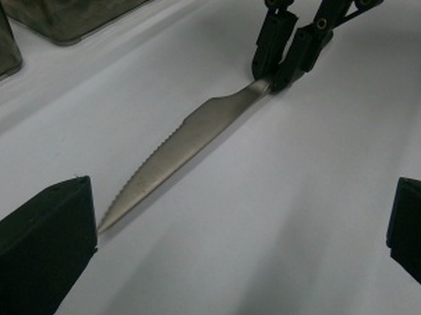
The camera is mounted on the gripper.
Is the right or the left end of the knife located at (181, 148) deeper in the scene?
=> The right end.
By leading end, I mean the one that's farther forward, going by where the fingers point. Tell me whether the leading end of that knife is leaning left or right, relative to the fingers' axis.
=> Right.
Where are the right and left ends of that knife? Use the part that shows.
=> (267, 72) and (92, 227)
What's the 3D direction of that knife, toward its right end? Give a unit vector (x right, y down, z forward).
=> x=0.60, y=-0.59, z=0.54
